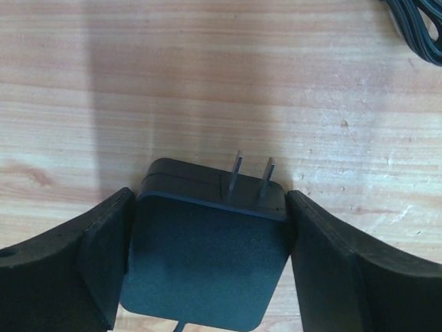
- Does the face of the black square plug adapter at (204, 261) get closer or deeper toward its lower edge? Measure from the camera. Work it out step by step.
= Normal (right, down, forward): (0.00, 0.41, -0.91)
Result: deeper
